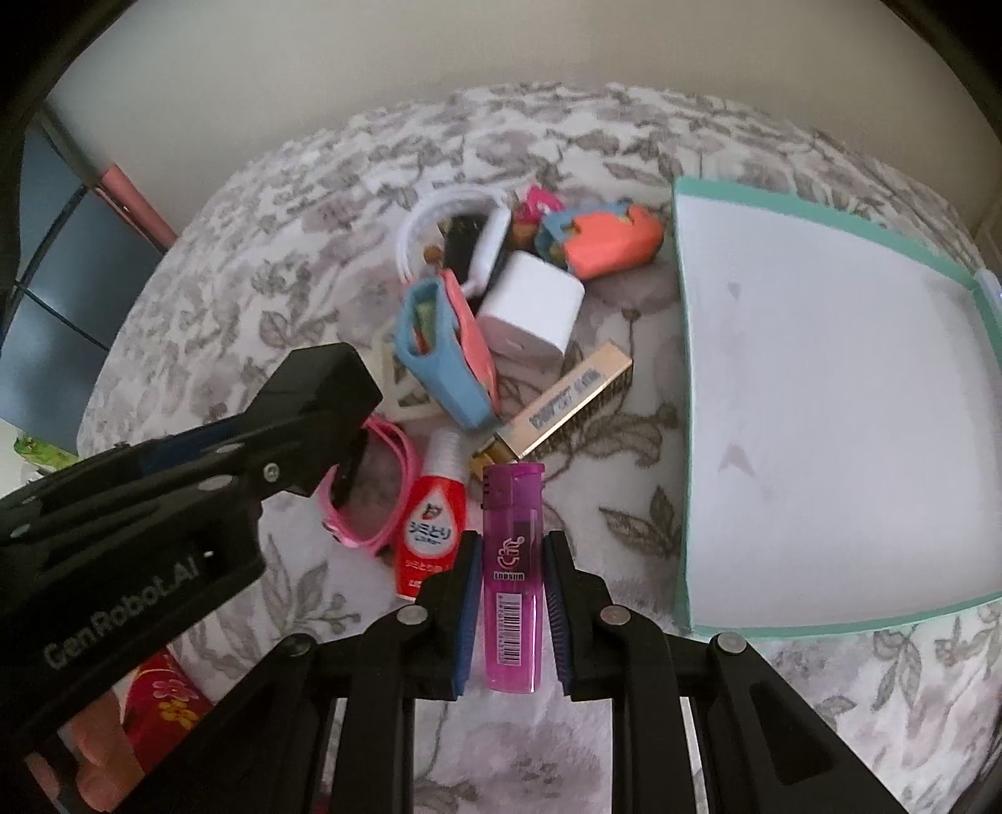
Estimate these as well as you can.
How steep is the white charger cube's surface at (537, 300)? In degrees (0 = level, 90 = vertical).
28 degrees
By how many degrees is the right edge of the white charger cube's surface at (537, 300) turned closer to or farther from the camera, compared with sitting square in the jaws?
Farther by 14 degrees
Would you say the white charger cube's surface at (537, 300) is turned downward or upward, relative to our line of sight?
Up
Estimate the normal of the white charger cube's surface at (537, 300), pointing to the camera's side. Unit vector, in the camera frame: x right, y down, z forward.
[0.23, -0.28, -0.93]
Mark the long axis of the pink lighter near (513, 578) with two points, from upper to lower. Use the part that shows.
(511, 462) and (514, 693)
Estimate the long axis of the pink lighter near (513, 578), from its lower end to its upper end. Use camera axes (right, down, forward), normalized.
[-0.01, -0.93, 0.37]
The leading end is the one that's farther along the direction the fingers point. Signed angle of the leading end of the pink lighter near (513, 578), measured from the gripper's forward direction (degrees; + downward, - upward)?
-59
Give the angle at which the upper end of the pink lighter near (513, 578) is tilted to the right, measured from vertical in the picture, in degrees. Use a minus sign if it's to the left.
-1
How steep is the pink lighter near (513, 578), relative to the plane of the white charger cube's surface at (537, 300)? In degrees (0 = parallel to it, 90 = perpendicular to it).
5 degrees
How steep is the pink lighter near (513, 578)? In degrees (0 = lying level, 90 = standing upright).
3 degrees
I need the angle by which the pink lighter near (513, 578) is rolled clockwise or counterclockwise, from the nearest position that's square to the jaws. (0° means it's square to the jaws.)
CCW by 1 degree
